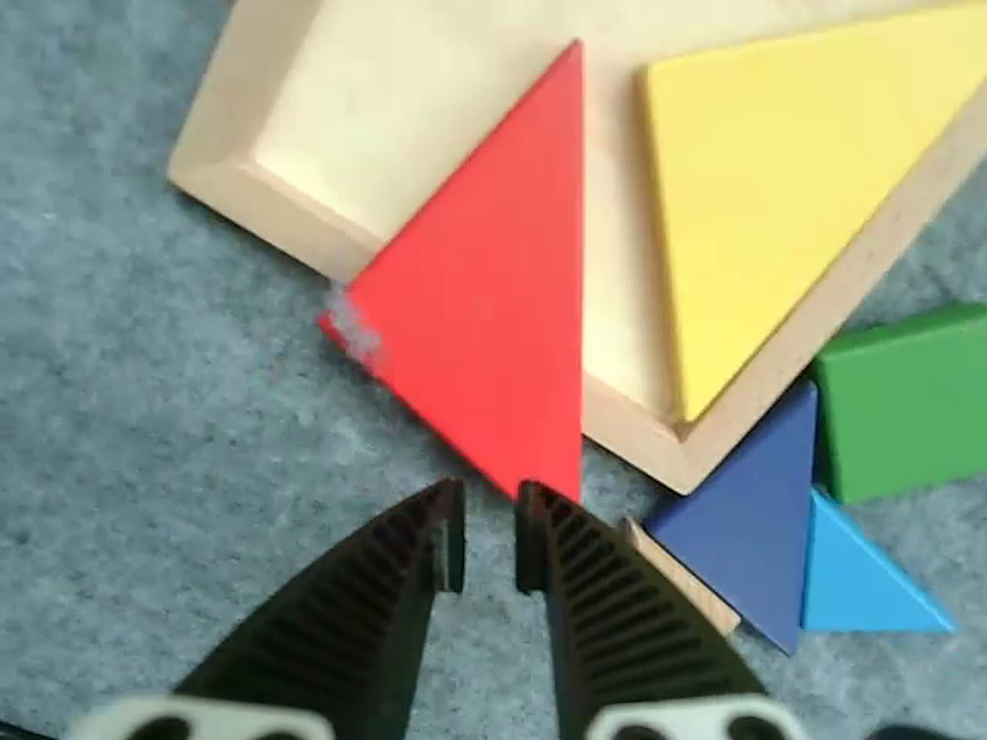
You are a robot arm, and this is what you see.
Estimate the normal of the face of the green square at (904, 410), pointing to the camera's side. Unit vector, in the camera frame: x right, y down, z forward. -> x=-0.03, y=0.34, z=-0.94
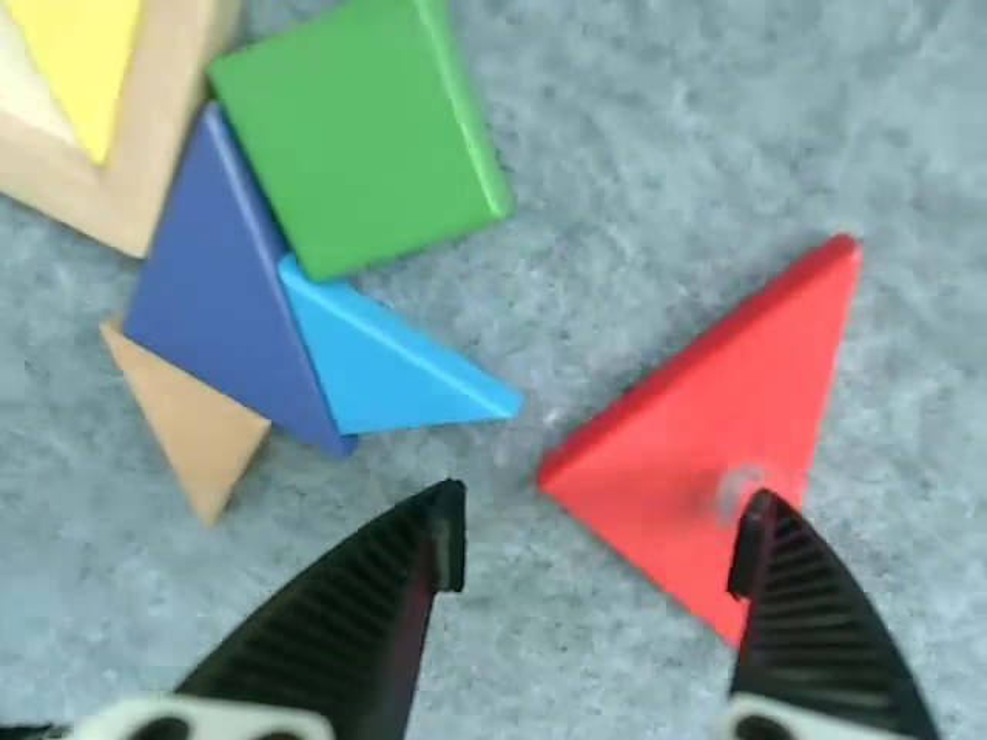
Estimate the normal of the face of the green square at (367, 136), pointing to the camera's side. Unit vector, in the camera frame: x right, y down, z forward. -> x=-0.13, y=0.46, z=-0.88
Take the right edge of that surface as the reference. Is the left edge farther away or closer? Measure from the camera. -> farther away
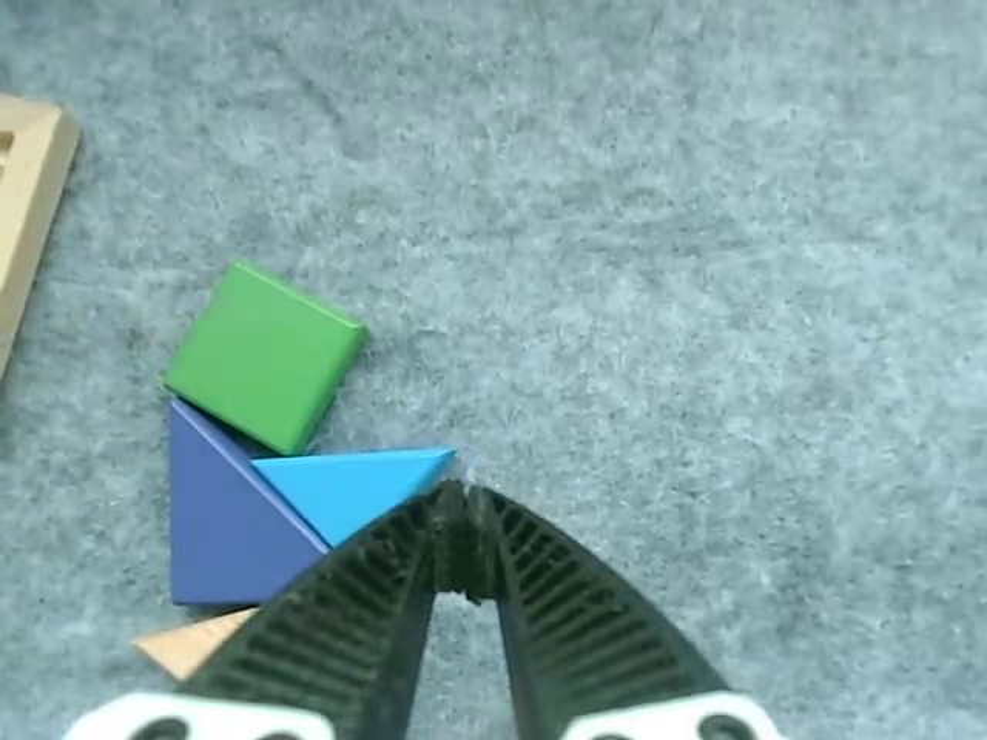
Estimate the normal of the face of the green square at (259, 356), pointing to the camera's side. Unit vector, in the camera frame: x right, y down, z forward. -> x=-0.06, y=-0.13, z=-0.99
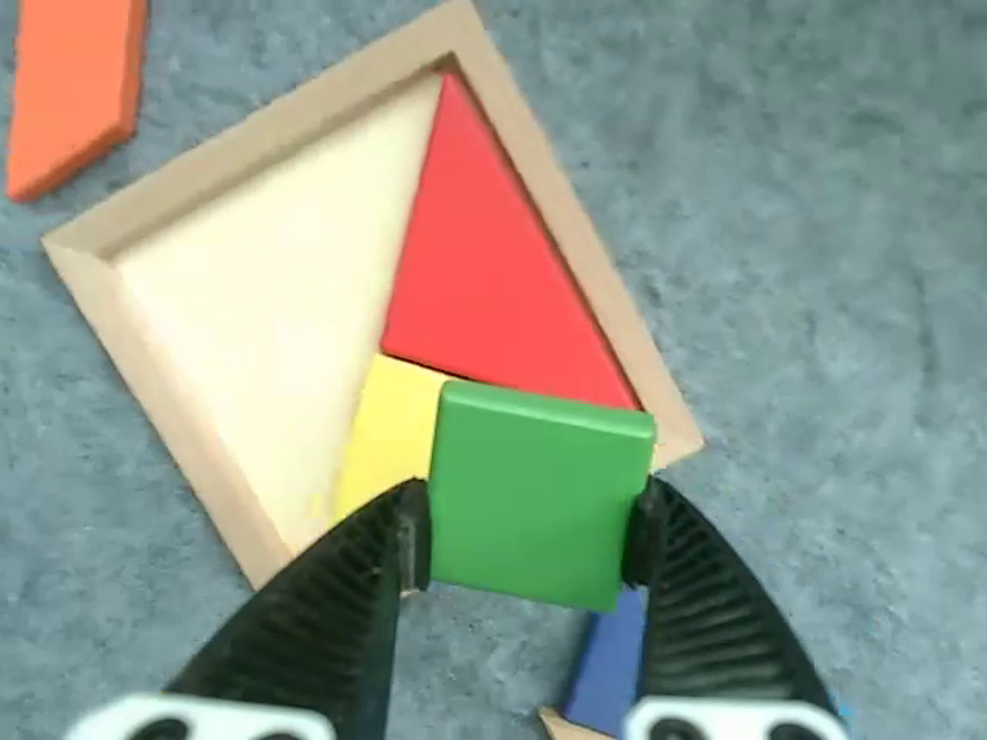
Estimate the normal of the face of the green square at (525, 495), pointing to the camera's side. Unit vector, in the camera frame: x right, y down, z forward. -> x=-0.09, y=0.15, z=-0.98
